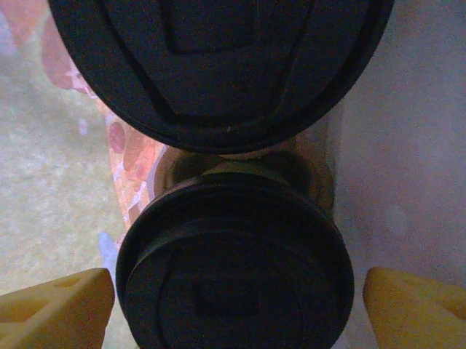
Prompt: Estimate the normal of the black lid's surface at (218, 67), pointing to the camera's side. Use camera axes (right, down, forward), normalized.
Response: [-0.07, 0.40, -0.91]

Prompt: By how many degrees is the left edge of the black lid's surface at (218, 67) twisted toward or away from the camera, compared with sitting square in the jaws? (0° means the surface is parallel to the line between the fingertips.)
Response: 3 deg away

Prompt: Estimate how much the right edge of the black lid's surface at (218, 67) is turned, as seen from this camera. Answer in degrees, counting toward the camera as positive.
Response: 6

